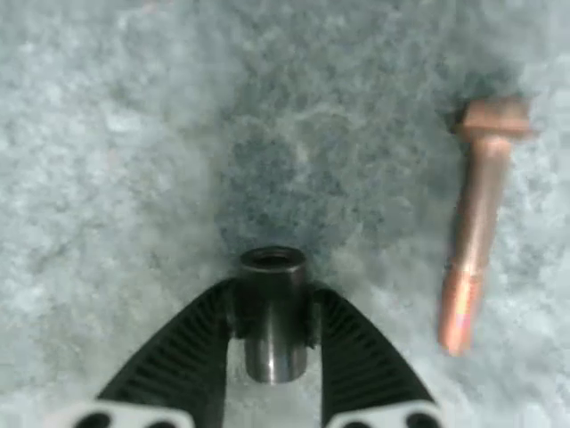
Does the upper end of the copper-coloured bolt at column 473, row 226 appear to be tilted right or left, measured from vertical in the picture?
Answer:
right
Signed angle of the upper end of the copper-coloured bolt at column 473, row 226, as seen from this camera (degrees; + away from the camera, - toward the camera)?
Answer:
-21
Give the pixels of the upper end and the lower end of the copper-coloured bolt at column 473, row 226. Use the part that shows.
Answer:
column 499, row 96 and column 449, row 353
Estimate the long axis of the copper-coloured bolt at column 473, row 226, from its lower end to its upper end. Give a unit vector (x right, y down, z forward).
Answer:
x=0.02, y=-0.94, z=-0.34
